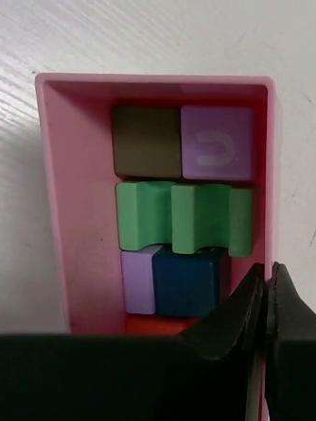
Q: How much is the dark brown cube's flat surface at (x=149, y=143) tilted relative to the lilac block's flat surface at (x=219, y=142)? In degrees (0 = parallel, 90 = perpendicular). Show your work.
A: Normal (right, down, forward): (-0.32, 0.27, -0.91)
Other normal: (-0.38, 0.27, -0.88)
Result: 4°
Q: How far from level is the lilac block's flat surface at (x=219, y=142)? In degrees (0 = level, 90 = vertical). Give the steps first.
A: Normal (right, down, forward): (-0.38, 0.27, -0.88)
Up: (0.40, 0.03, -0.92)
Result: 48°
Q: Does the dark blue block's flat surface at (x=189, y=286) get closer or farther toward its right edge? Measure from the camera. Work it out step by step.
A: Normal (right, down, forward): (-0.40, 0.20, -0.89)
Result: closer
